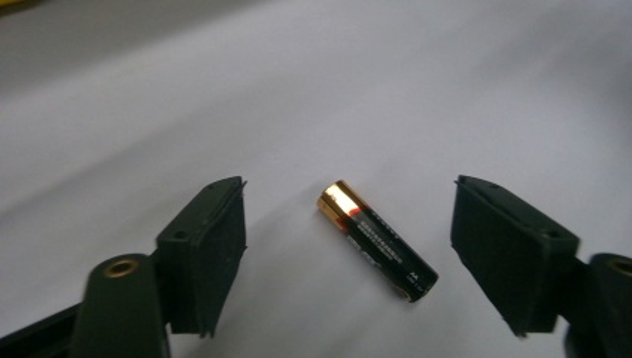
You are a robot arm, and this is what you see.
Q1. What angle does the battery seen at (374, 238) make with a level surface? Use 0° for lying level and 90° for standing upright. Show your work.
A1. Ends: right (427, 292); left (325, 190)
Axis, left to right (right, down, forward): x=0.68, y=0.68, z=-0.26
Up: x=0.15, y=-0.48, z=-0.87
Result: 0 deg.

